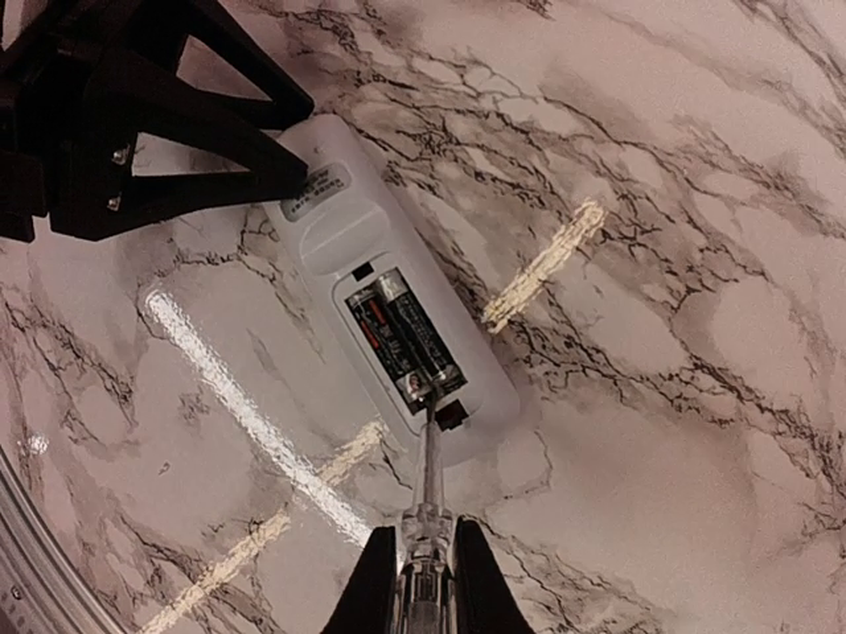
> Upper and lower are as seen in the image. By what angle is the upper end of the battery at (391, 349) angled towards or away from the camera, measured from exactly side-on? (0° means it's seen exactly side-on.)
Away by 4 degrees
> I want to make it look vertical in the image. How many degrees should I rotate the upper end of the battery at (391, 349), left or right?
Turn it right by 31 degrees
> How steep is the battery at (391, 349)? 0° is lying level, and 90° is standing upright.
0 degrees
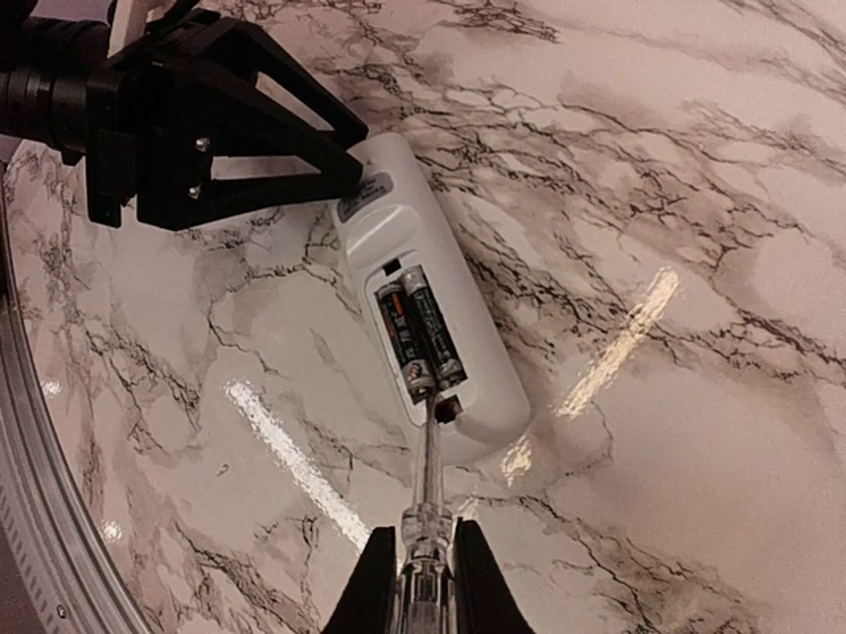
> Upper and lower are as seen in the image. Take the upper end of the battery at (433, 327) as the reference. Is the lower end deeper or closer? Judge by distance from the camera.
Closer
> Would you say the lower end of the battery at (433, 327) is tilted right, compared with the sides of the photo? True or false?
True
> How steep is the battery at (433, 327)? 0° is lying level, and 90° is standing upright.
1 degree
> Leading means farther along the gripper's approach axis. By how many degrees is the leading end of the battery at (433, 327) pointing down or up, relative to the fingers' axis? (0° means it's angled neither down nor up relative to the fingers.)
Up by 40 degrees
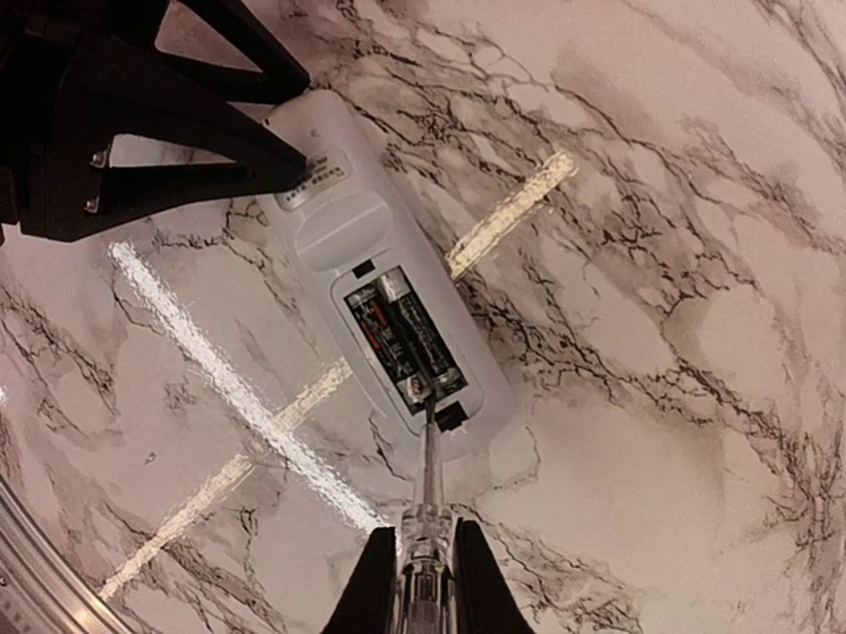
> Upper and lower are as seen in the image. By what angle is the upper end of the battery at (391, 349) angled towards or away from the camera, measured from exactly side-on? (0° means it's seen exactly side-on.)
Towards by 5 degrees
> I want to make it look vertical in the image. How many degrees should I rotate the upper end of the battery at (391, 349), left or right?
Turn it right by 31 degrees
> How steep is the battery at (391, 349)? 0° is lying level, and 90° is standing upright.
0 degrees
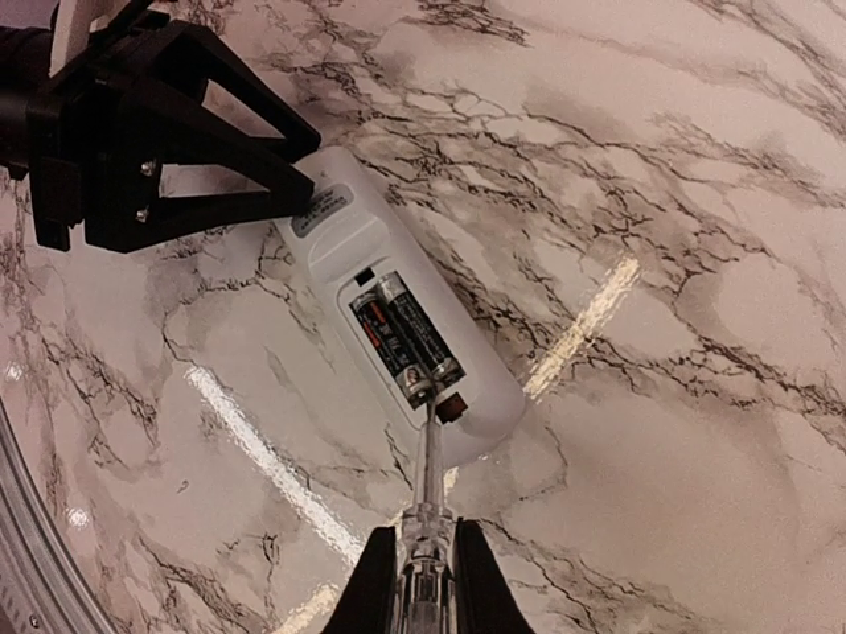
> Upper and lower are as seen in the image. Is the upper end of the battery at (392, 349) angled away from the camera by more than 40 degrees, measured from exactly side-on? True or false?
False
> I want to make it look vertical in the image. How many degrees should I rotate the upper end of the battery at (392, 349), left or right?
Turn it right by 33 degrees
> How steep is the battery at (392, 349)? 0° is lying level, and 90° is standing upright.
2 degrees
